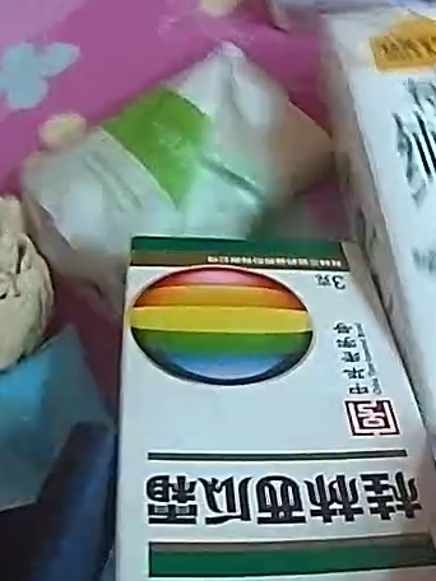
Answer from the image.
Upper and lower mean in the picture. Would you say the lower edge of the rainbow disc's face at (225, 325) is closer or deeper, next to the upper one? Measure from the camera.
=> Closer
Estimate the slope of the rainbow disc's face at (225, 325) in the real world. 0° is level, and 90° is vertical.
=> 26 degrees
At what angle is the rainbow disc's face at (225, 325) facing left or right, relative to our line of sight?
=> 8 degrees right
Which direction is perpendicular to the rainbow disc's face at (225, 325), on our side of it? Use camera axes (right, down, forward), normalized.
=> [0.09, -0.79, -0.61]
